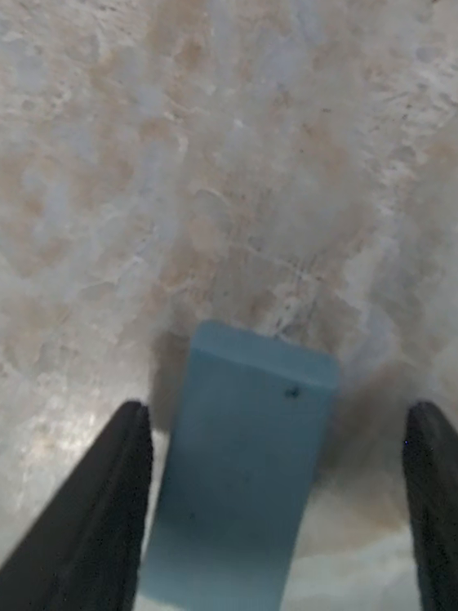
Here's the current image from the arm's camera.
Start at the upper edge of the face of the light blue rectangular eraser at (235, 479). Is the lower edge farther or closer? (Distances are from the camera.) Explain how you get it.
Normal (right, down, forward): x=-0.17, y=0.34, z=-0.92
Result: farther
